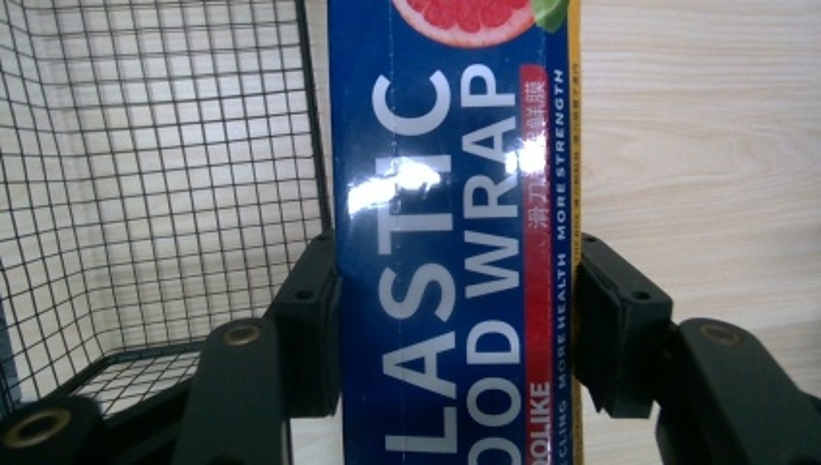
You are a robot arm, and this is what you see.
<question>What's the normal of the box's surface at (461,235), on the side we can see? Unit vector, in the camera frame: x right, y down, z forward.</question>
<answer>[-0.06, 0.06, -1.00]</answer>
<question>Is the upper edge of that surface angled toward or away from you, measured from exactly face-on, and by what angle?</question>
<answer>toward me by 4°</answer>
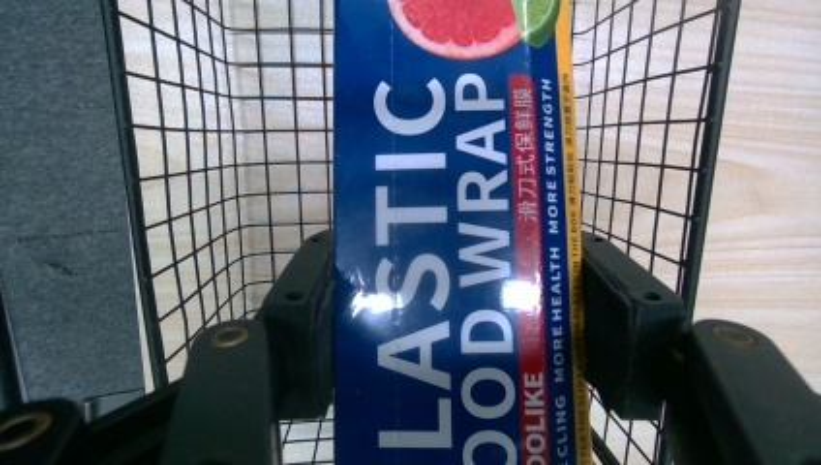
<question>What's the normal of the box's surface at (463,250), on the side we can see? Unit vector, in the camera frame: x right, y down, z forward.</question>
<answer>[-0.03, -0.05, -1.00]</answer>
